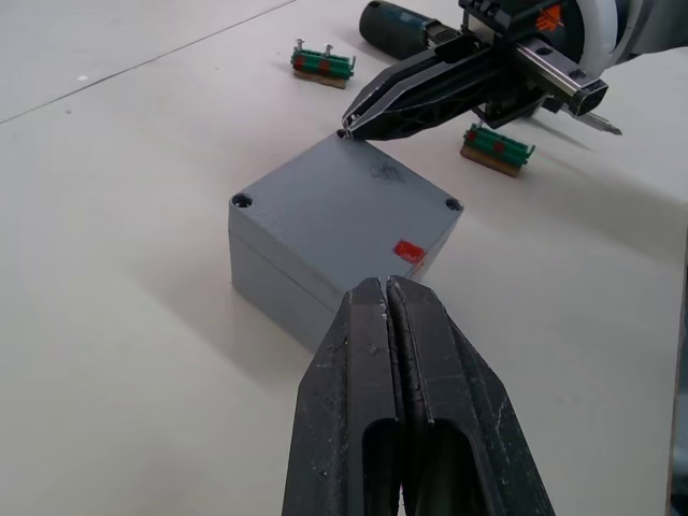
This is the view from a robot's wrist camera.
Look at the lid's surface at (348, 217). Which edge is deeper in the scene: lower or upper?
upper
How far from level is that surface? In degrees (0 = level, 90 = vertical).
2 degrees
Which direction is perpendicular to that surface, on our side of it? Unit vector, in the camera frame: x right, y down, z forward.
(0.22, -0.56, -0.80)
